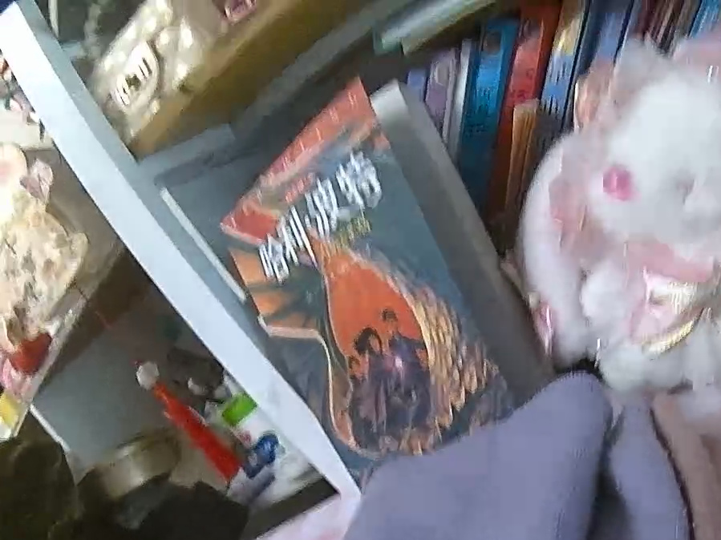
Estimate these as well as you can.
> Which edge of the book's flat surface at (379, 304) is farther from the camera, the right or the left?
The left edge.
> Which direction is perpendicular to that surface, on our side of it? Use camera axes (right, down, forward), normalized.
[-0.67, 0.26, -0.70]
